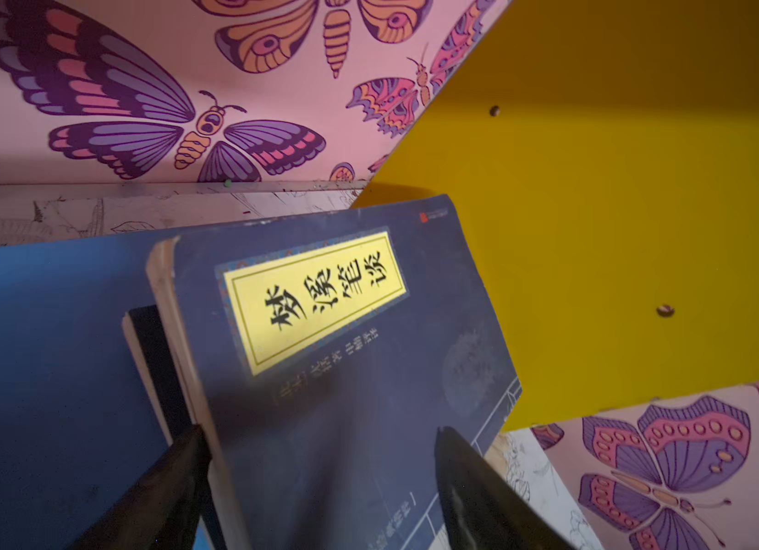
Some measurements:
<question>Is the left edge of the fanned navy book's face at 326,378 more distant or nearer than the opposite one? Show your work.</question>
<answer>Normal (right, down, forward): (0.73, -0.26, -0.63)
Result: Nearer.</answer>
